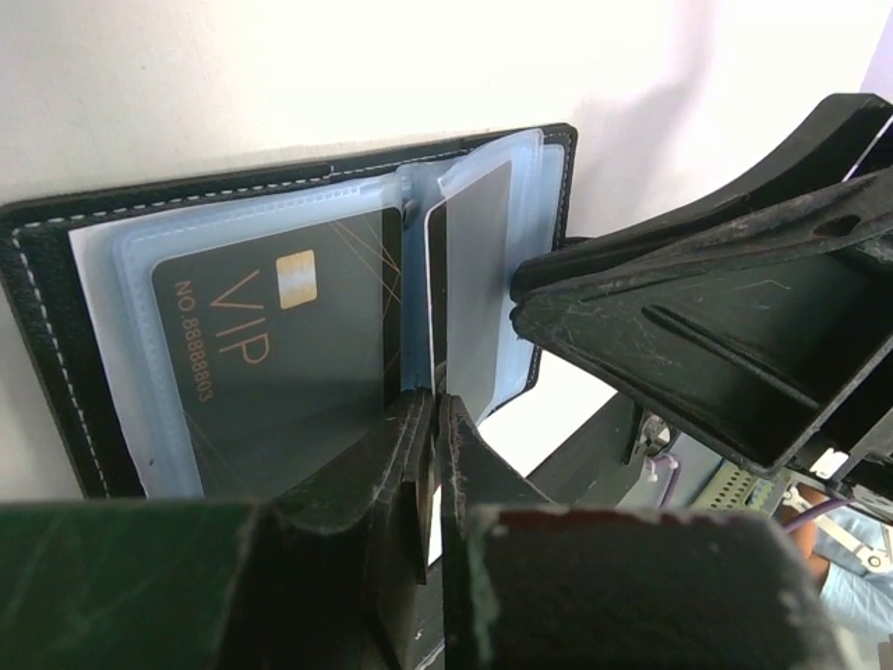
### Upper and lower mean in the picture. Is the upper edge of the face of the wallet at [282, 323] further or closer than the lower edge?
Closer

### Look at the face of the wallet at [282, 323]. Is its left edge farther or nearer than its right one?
Nearer

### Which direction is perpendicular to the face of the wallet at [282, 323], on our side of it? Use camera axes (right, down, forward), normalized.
(0.72, 0.34, -0.61)

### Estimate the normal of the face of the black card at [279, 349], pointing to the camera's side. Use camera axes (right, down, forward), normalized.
(0.72, 0.35, -0.60)

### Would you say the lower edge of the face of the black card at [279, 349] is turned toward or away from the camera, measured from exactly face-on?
Away from the camera

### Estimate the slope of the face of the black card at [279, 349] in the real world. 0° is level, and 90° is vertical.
3 degrees

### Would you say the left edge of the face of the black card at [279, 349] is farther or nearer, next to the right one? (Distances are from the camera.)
Nearer

